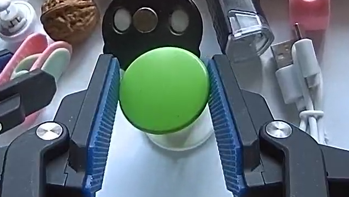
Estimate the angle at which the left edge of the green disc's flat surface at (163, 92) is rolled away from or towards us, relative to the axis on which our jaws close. 11° away
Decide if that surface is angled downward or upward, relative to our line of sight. up
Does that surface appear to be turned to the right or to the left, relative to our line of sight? left
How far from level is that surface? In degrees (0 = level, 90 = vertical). 5°
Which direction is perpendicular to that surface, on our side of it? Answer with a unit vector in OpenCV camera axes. x=-0.15, y=-0.31, z=-0.94
